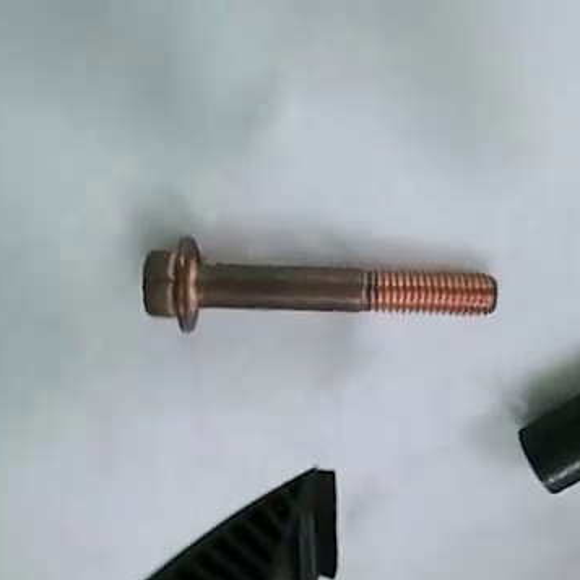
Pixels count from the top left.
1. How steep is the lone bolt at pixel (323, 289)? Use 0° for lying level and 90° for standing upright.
1 deg
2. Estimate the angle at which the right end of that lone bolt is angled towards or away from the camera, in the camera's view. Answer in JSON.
{"direction": "towards", "degrees": 3}
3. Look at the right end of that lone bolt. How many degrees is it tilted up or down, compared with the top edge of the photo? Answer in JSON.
{"direction": "down", "degrees": 2}
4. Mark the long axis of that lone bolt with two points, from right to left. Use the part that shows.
(498, 294) and (142, 284)
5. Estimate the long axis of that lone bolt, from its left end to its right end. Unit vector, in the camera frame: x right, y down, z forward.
x=1.00, y=0.02, z=-0.10
